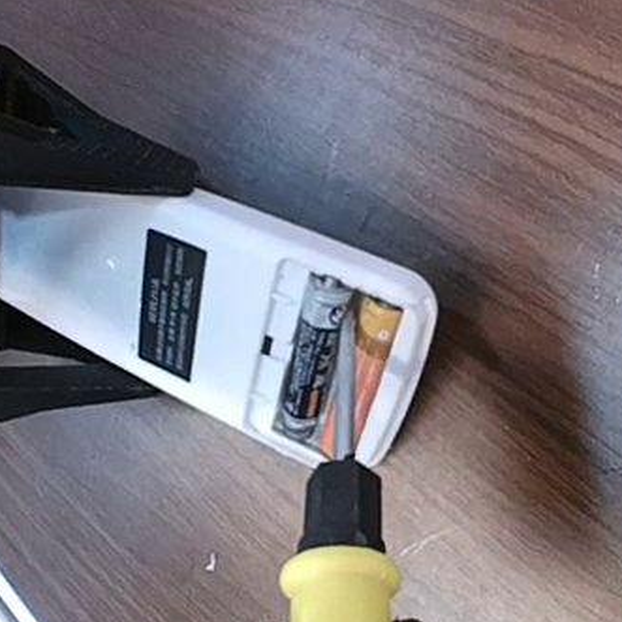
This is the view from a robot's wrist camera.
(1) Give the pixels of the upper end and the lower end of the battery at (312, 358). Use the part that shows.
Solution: (331, 277) and (293, 438)
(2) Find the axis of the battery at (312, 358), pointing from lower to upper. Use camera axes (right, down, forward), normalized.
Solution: (0.19, -0.86, -0.47)
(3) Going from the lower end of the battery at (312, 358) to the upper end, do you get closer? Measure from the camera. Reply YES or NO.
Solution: YES
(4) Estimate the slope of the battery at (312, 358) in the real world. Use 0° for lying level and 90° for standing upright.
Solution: 23°
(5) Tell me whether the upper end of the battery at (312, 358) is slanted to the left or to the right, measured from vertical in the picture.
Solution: to the right
